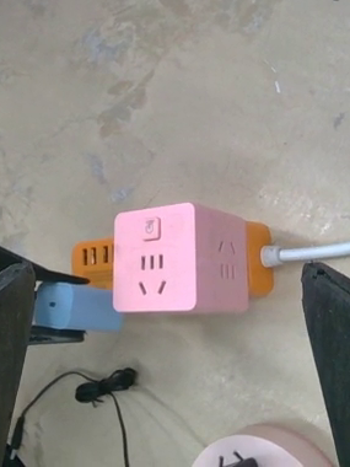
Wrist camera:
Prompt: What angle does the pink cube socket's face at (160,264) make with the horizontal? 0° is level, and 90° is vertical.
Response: 1°

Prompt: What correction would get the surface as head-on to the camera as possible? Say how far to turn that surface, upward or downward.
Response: Turn it 5° downward

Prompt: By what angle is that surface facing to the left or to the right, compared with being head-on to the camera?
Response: 37° to the left

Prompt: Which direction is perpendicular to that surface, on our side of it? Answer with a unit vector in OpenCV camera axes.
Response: [-0.58, -0.12, -0.81]

